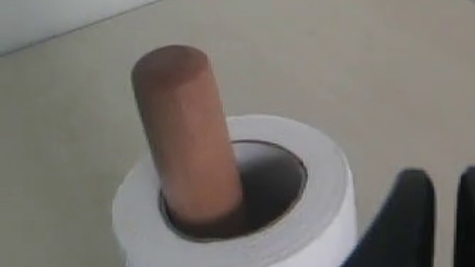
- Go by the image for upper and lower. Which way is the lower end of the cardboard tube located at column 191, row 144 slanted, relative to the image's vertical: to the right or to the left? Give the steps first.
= Ends: lower column 221, row 242; upper column 162, row 48
Result: right
